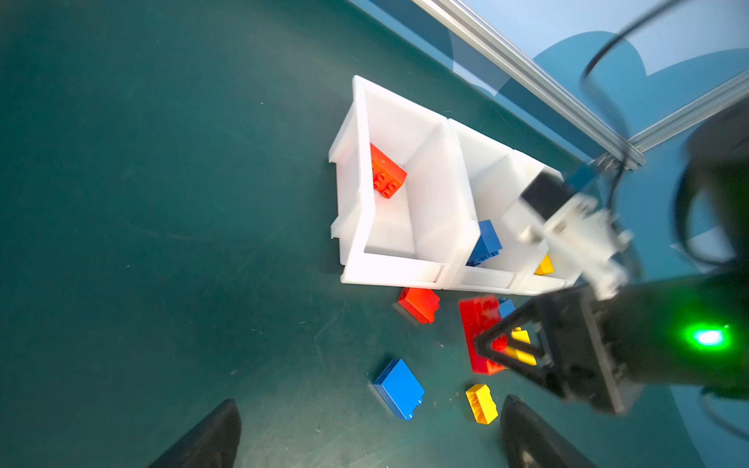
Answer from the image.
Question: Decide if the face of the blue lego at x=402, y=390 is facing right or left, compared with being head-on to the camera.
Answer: right

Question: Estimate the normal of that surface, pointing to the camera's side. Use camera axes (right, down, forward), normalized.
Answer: (0.47, -0.40, -0.79)

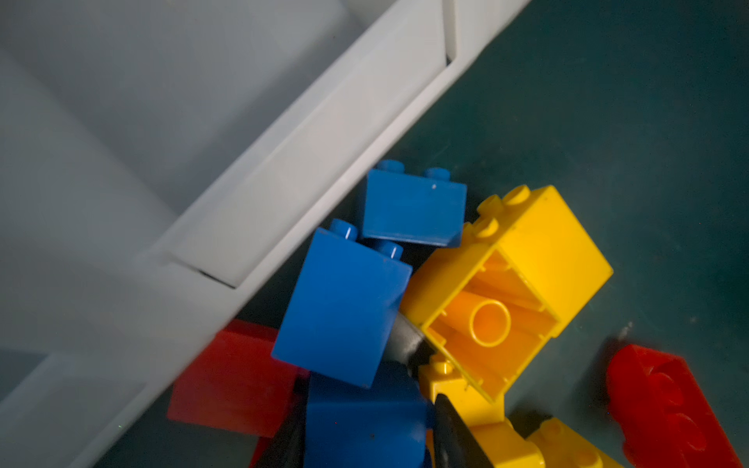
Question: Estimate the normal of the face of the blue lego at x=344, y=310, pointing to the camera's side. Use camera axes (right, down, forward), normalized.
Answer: (0.13, -0.04, -0.99)

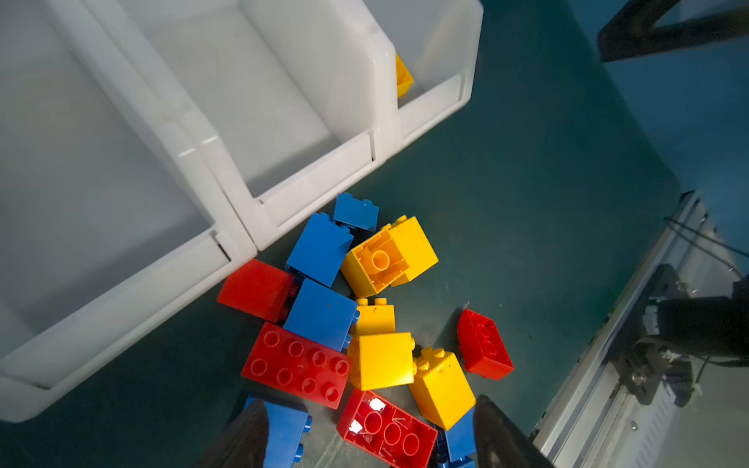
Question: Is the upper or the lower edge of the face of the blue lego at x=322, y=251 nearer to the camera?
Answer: the lower edge

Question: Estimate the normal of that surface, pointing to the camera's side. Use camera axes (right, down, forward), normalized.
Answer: (0.36, -0.24, -0.90)

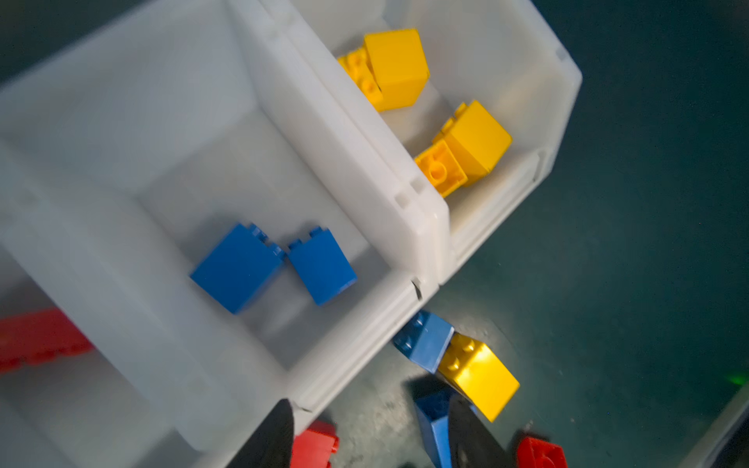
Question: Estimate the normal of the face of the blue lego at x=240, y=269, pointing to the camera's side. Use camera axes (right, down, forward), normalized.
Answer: (0.21, -0.15, -0.97)

